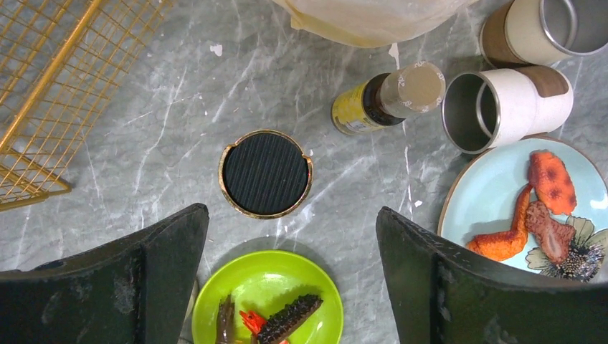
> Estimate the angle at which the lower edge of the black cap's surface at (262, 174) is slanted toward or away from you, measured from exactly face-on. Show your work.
Normal (right, down, forward): x=0.10, y=0.05, z=-0.99
Result: Away by 3 degrees.
